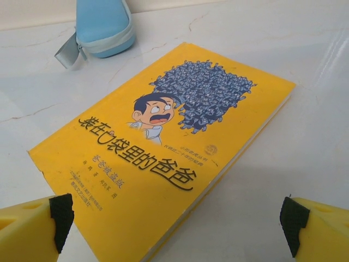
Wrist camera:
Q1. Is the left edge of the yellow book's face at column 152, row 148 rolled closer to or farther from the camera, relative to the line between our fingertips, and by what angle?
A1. 7 deg farther from the camera.

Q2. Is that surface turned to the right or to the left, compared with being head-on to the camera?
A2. To the left.

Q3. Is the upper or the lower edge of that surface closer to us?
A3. The lower edge.

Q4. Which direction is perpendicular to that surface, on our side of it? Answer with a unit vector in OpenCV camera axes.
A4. (-0.13, -0.63, -0.77)

